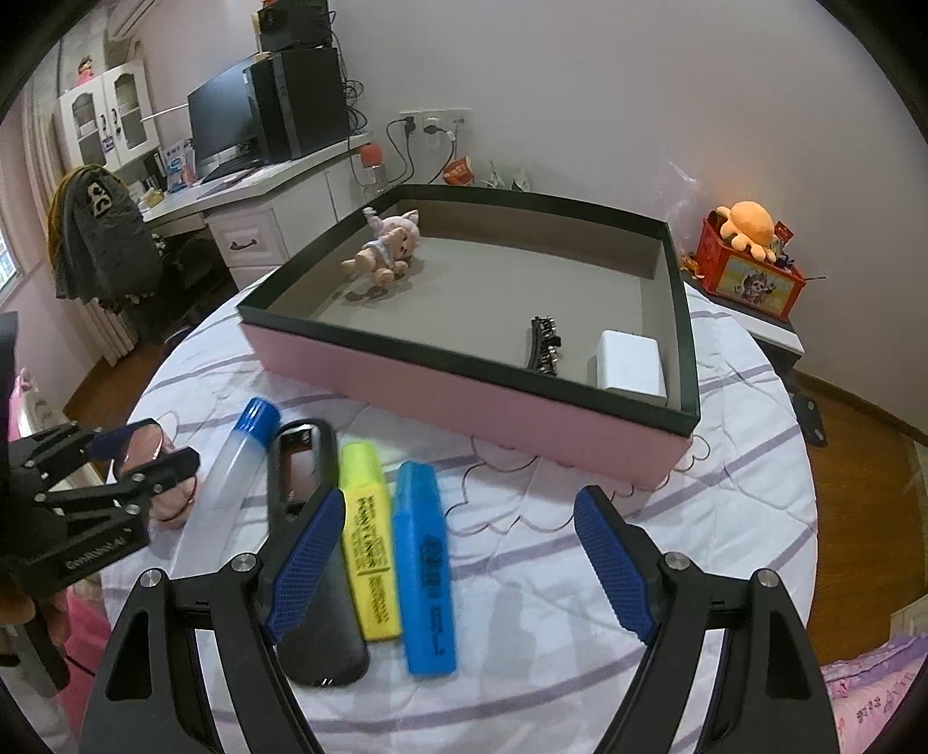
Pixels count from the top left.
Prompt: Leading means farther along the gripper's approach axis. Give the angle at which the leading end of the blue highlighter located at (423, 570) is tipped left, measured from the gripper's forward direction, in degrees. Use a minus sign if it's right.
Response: 7

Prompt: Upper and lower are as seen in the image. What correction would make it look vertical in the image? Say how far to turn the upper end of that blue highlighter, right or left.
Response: turn it 4 degrees right

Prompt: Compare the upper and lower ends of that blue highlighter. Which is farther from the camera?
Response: the upper end

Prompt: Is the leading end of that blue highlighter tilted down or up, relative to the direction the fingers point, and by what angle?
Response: 35 degrees up

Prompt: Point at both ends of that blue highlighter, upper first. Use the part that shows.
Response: (416, 461) and (433, 676)

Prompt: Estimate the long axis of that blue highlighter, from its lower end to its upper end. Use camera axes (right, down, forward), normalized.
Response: x=-0.12, y=-0.72, z=0.68

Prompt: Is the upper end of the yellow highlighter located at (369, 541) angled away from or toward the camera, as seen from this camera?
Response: away from the camera

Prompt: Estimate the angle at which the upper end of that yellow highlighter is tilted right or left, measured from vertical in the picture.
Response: 5 degrees left

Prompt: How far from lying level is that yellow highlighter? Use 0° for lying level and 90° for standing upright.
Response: 2 degrees

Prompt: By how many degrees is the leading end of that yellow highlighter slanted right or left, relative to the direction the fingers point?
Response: 13 degrees left

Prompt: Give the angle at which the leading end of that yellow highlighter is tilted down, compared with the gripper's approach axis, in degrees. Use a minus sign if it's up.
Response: -37

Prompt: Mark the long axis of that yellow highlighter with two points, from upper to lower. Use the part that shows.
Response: (362, 442) and (381, 639)

